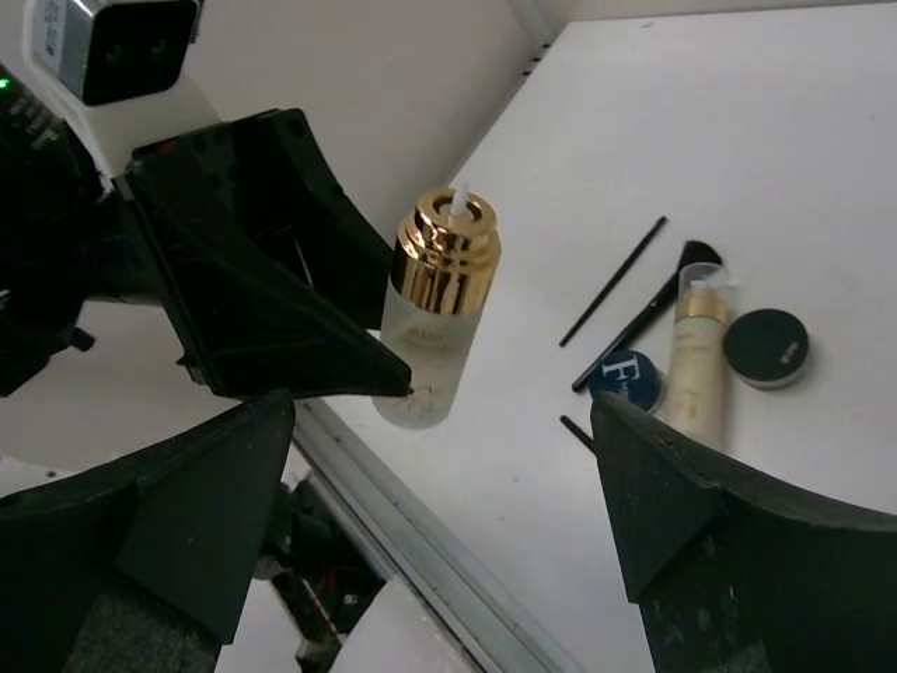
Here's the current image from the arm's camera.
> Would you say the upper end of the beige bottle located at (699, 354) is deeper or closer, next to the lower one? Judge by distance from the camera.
deeper
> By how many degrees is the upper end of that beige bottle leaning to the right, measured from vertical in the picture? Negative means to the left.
2
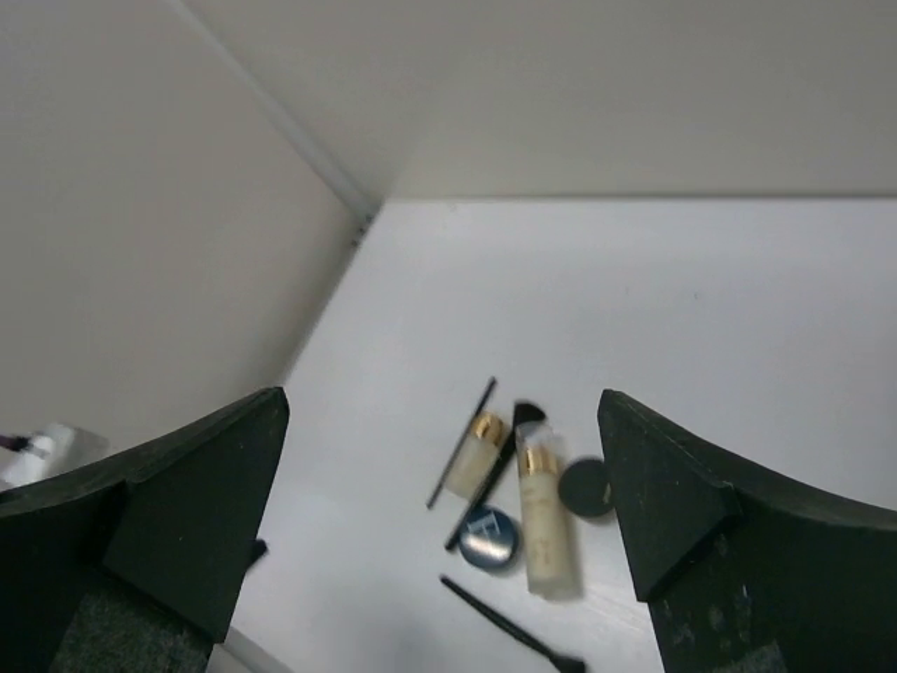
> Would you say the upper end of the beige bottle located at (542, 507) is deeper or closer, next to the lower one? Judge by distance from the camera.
deeper
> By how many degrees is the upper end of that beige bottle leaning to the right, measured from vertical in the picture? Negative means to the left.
-6
